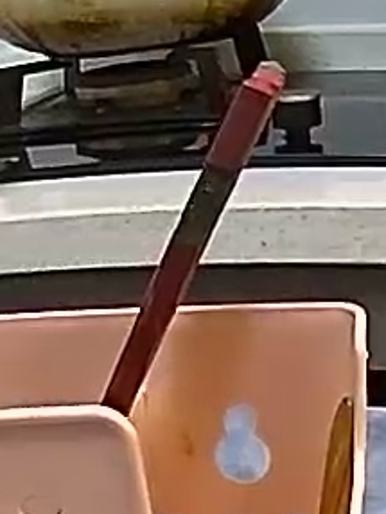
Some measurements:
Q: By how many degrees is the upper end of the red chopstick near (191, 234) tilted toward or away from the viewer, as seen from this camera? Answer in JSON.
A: {"direction": "toward", "degrees": 18}
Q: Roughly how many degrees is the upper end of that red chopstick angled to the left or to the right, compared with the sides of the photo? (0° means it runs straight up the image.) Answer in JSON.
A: {"direction": "right", "degrees": 24}
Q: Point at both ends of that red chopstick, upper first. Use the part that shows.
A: (272, 61) and (115, 410)
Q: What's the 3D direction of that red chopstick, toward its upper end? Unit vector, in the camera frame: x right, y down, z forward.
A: (0.38, -0.87, -0.32)
